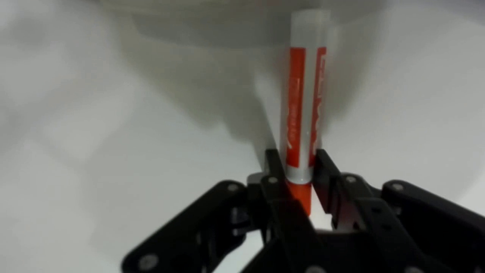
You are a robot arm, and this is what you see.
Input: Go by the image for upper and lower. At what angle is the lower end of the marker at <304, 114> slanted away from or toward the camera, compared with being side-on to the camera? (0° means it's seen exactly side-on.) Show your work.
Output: Ends: lower <298, 213>; upper <310, 9>
Axis, upper to lower (right, down, forward): (0.01, 0.95, 0.30)
Result: 15° away
